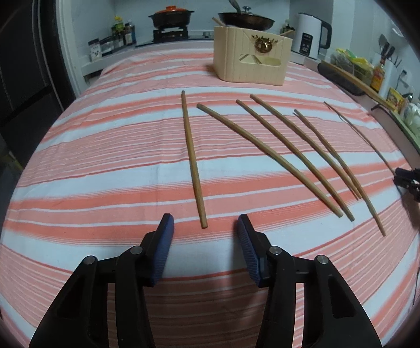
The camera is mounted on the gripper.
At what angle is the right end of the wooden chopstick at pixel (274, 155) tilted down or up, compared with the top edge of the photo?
38 deg down.
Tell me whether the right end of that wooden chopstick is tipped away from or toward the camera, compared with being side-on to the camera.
Toward the camera.
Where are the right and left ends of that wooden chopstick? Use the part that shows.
(342, 216) and (197, 104)
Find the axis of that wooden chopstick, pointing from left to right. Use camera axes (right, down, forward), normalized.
x=0.64, y=0.62, z=-0.46
